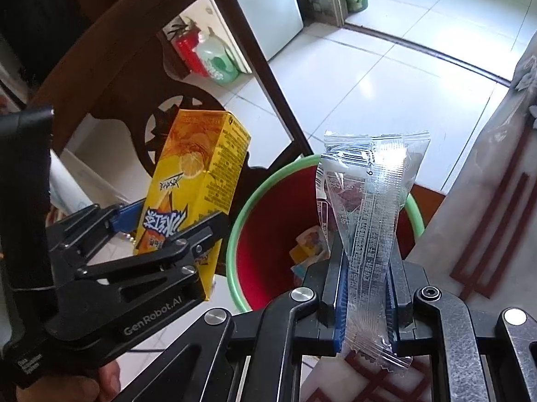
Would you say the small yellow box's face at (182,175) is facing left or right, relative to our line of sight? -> left
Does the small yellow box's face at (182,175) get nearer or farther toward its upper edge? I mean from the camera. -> farther
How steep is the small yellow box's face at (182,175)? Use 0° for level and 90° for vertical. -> 5 degrees
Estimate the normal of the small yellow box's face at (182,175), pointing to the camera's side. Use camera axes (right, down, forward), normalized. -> [-0.40, -0.27, -0.87]
